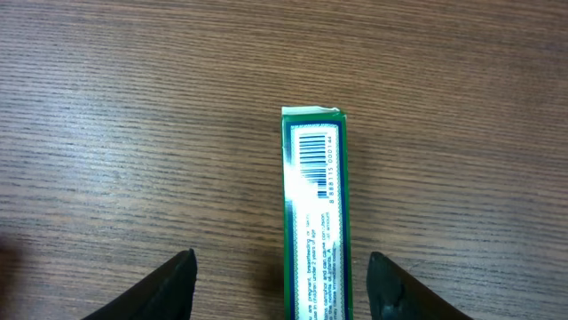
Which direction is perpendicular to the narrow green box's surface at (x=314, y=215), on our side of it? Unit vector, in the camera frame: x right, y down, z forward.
x=0.01, y=-0.09, z=-1.00
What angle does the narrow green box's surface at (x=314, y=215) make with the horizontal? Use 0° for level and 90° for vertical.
4°
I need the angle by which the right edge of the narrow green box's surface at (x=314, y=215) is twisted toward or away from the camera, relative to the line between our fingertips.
0°
